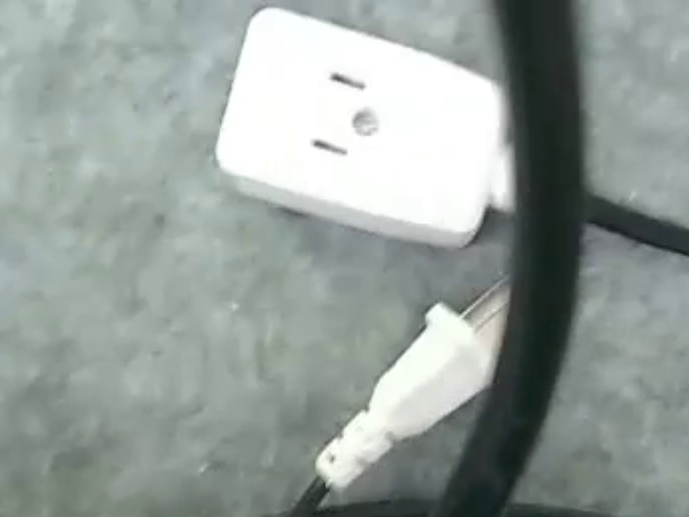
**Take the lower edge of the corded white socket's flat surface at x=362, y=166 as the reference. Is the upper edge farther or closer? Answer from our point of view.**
farther

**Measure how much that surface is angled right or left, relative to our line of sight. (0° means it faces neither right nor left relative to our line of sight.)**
3 deg left

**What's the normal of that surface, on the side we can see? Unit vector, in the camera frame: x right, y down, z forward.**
(-0.08, -0.18, -0.98)

